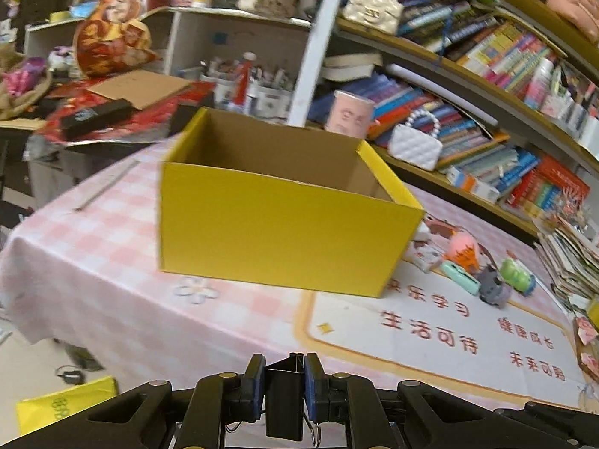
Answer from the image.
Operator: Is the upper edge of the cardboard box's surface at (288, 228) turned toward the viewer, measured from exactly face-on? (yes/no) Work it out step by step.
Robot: Normal (right, down, forward): (0.10, 0.55, -0.83)
Result: Yes
